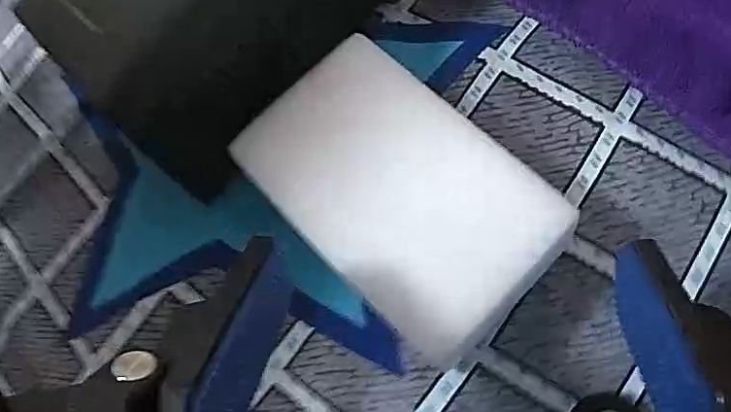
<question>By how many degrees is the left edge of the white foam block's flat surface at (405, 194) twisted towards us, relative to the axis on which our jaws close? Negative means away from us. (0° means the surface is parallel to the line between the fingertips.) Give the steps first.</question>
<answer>Normal (right, down, forward): [-0.21, -0.33, -0.92]
Line between the fingertips: [0.99, 0.02, -0.14]
Result: -5</answer>
